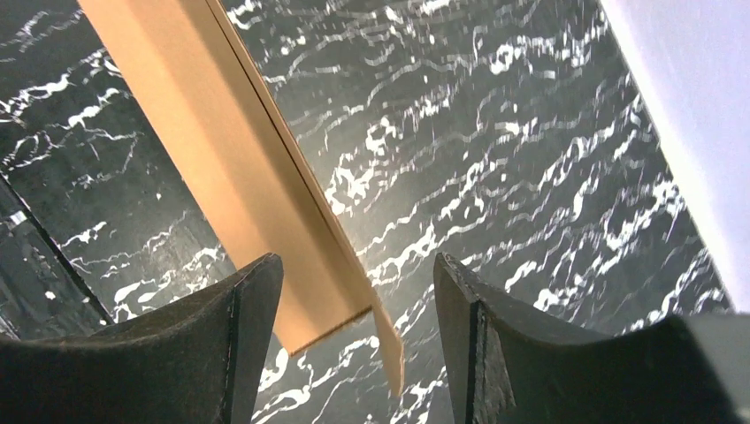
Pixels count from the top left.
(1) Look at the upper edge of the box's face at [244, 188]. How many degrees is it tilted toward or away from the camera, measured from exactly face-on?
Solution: 4 deg toward
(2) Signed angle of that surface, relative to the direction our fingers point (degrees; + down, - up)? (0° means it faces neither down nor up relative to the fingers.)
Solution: -42
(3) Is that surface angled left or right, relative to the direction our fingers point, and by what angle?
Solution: 5 deg right
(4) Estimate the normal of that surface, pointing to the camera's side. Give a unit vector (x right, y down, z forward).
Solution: [0.07, 0.12, -0.99]
